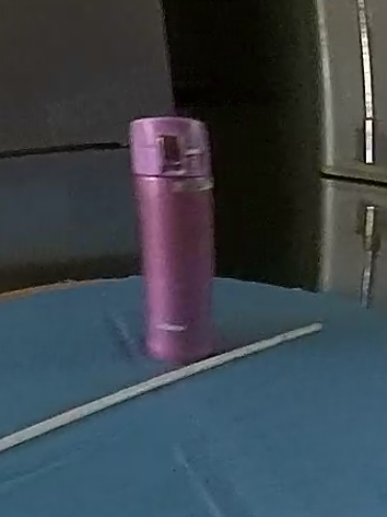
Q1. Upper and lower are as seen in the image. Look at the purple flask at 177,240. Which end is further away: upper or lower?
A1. lower

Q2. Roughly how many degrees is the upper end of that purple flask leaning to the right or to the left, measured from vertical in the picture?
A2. left by 3 degrees

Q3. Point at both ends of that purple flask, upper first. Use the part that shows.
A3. 169,116 and 180,365

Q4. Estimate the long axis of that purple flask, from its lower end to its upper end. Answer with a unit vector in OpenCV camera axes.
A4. x=0.02, y=-0.95, z=-0.32

